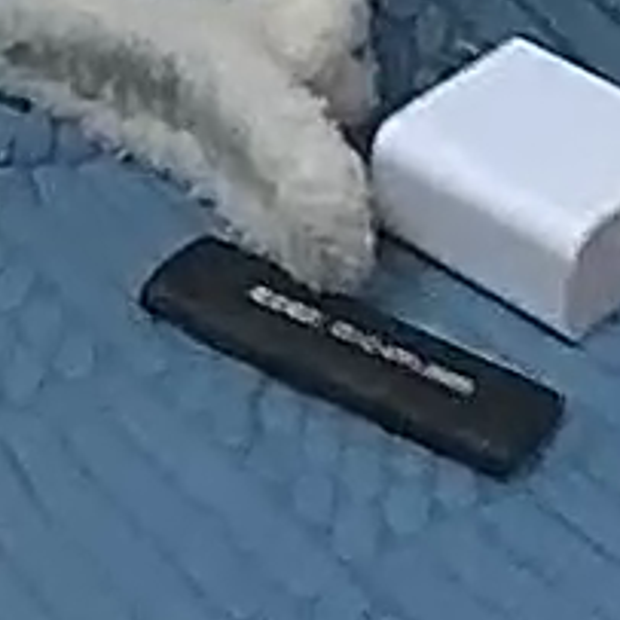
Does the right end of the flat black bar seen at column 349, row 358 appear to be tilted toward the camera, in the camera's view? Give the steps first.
Ends: right column 549, row 449; left column 150, row 266
Axis, left to right (right, down, forward): [0.83, 0.37, -0.41]
Result: Yep.
